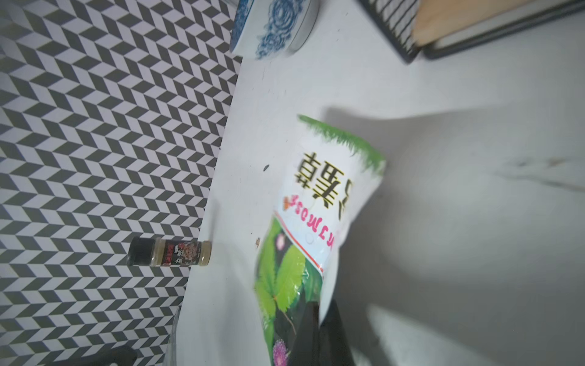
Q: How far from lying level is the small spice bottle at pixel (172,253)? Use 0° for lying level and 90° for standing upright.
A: 81°
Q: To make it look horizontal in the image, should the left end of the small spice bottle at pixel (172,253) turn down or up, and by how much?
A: turn it 2° down
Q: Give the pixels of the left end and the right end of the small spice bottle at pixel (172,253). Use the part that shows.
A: (127,252) and (210,255)
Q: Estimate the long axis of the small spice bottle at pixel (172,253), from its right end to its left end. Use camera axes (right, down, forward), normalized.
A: [-0.89, -0.19, -0.42]
